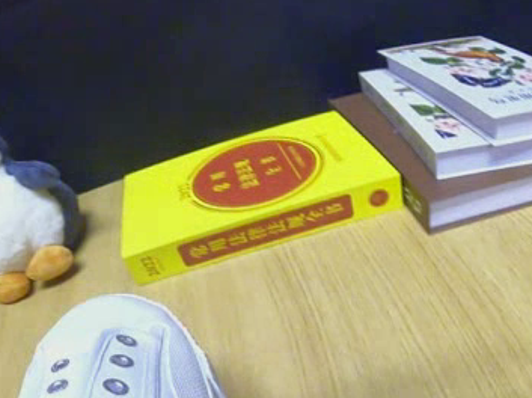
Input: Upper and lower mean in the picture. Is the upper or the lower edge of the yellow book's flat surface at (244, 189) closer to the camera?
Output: lower
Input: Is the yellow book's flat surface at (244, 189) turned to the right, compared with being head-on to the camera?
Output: no
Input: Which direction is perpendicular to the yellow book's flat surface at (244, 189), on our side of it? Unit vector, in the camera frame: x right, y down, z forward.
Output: (-0.23, -0.80, -0.55)
